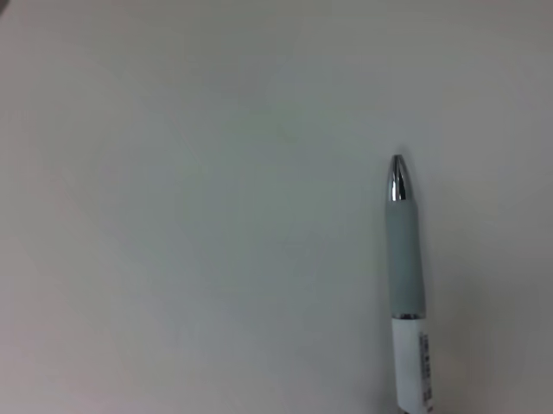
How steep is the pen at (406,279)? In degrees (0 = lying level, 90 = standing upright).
6°
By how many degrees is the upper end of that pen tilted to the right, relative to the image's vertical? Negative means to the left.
-4
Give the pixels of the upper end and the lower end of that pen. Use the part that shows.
(398,154) and (416,413)
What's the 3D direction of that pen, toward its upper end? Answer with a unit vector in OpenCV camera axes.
[-0.03, -0.99, 0.15]
